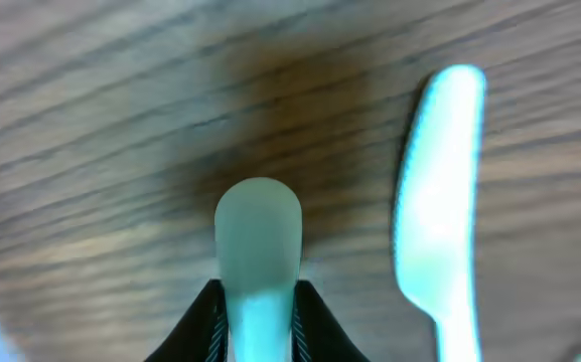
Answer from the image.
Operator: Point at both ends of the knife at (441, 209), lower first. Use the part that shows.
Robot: (437, 360) and (443, 66)
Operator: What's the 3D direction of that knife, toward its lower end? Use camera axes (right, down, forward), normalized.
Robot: [0.15, 0.91, 0.39]
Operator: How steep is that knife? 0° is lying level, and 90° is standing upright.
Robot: 2 degrees
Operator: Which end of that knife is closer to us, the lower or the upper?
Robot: the upper end
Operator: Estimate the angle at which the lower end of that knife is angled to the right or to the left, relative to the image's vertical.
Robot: 1 degree to the left
